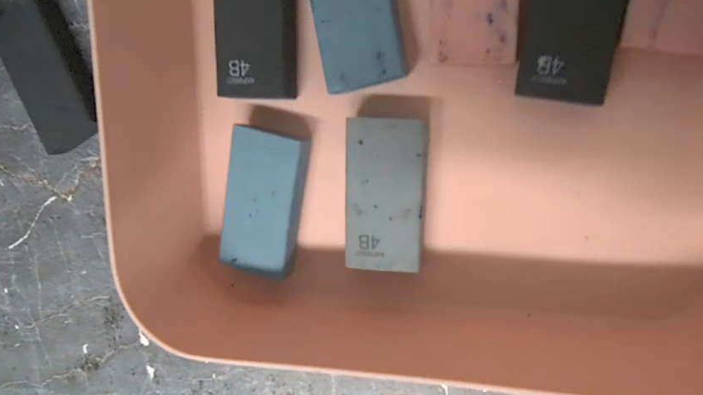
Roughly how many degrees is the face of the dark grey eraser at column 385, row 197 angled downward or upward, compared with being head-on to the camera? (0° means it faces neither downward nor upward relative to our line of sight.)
6° downward

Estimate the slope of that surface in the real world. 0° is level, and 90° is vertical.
1°

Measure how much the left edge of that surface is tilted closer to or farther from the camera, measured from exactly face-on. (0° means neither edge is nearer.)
13° farther from the camera

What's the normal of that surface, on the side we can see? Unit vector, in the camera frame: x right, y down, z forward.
(-0.28, 0.10, -0.95)

